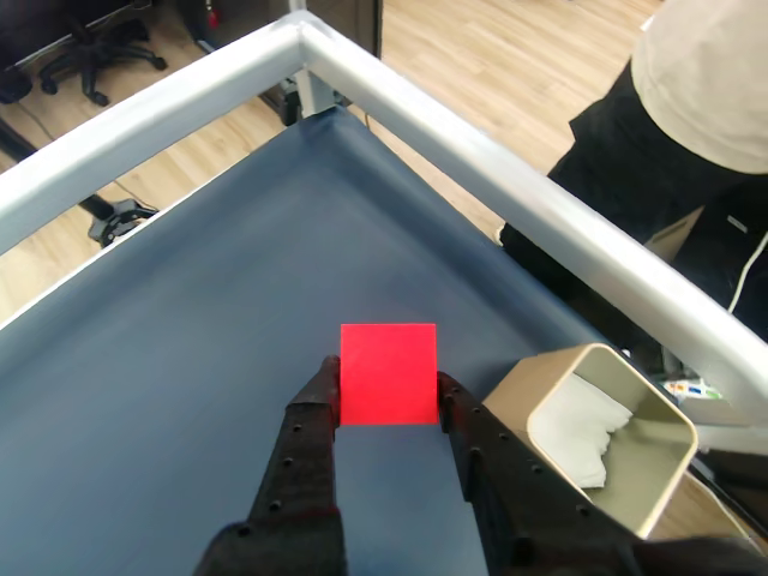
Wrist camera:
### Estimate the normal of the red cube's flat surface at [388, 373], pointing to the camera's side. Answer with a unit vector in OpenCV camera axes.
[0.02, -0.12, -0.99]

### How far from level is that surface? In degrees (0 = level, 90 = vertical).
12°

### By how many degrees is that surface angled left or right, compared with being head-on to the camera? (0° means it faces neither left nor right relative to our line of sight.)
right by 2°

